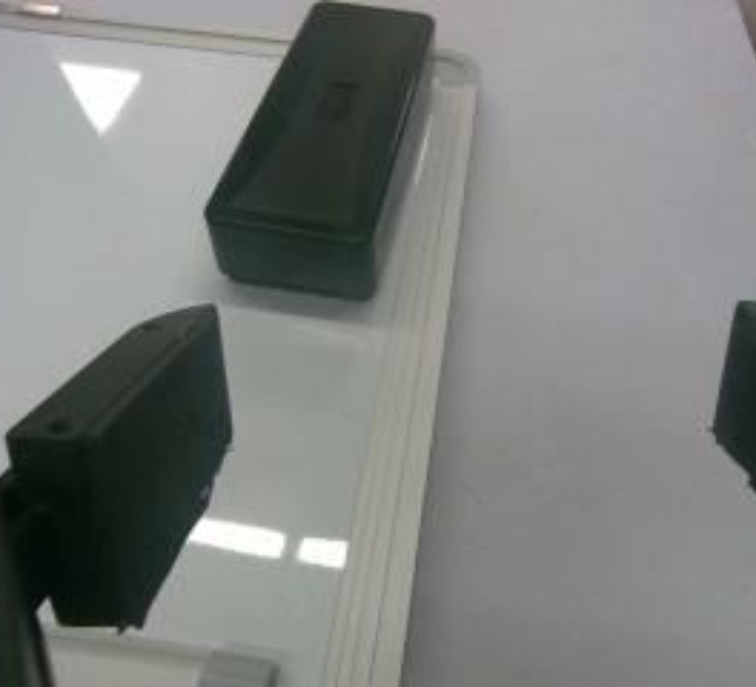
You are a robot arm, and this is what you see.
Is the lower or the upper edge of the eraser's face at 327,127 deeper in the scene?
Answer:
the upper edge
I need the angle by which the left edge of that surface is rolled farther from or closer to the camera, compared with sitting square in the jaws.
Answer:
closer to the camera by 4°
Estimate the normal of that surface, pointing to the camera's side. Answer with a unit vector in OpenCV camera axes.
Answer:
x=0.00, y=-0.55, z=-0.84
